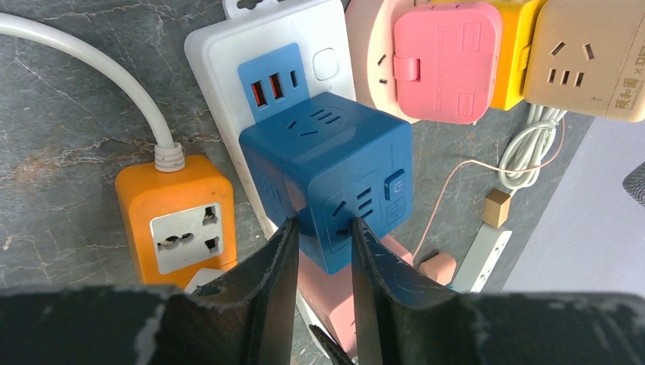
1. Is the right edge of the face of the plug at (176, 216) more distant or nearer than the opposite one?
more distant
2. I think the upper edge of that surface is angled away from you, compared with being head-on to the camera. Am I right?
no
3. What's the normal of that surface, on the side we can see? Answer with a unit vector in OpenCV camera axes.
x=0.60, y=0.39, z=-0.69
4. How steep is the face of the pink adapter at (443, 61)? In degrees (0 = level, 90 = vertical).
71 deg
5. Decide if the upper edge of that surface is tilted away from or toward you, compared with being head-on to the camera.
toward
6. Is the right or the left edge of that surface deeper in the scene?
left
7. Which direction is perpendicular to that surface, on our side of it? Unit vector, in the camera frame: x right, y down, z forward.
x=-0.55, y=0.59, z=-0.59
